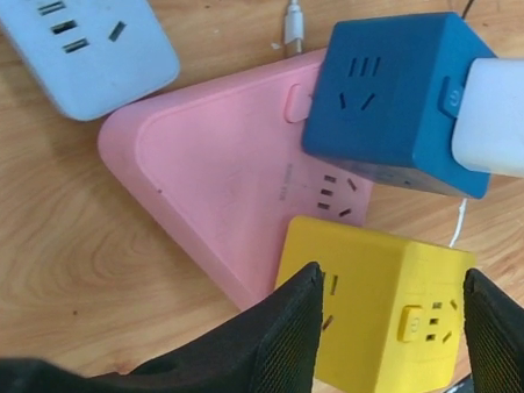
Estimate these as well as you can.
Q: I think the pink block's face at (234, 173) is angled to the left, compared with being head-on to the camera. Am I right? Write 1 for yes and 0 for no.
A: 0
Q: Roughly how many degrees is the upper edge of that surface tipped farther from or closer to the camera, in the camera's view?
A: closer to the camera by 6°
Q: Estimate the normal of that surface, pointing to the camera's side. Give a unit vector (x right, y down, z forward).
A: (0.57, 0.12, -0.81)
